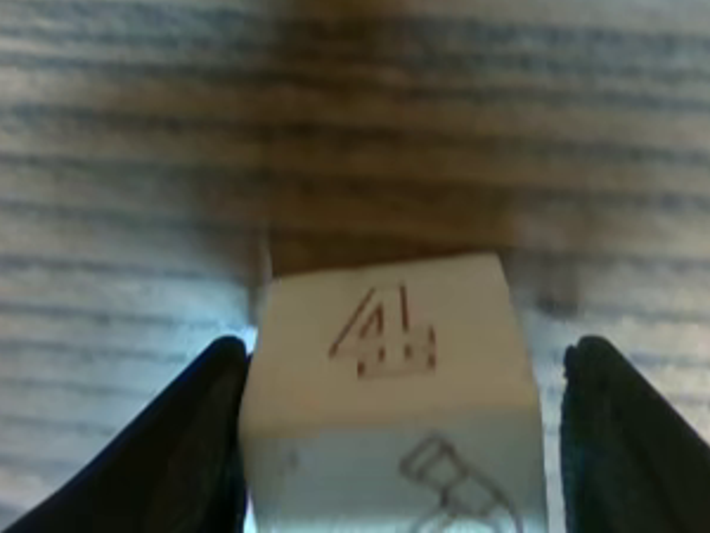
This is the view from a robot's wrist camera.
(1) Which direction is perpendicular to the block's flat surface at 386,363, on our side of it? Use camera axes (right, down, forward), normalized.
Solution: (-0.14, -0.84, -0.52)
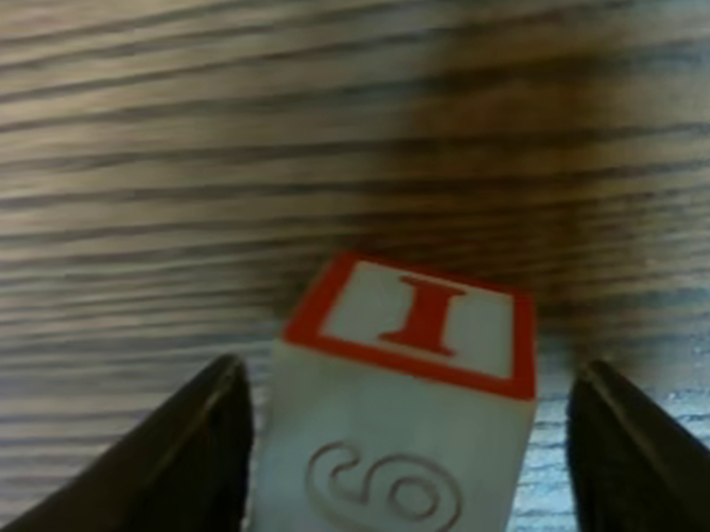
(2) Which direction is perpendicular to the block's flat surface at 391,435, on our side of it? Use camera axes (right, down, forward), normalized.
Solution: (-0.16, 0.23, -0.96)
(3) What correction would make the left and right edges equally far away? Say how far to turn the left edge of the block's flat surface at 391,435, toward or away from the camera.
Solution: turn it 7 deg toward the camera
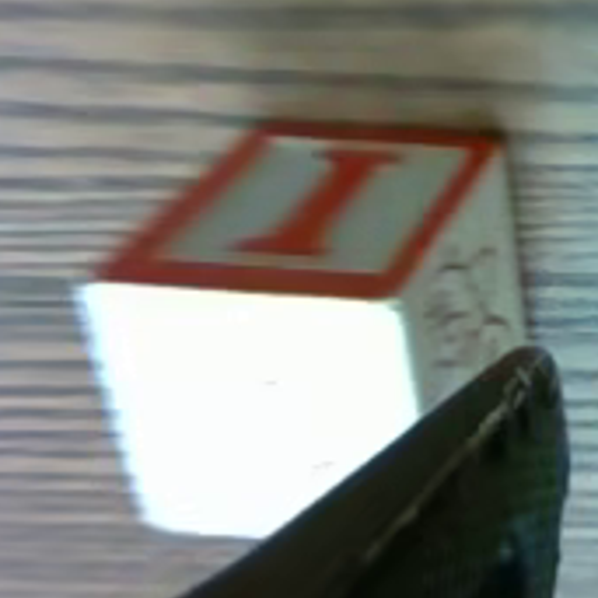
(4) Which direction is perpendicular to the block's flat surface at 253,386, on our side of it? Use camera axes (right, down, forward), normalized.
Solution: (-0.42, 0.56, -0.71)
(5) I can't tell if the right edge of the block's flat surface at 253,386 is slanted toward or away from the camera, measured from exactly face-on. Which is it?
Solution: toward the camera
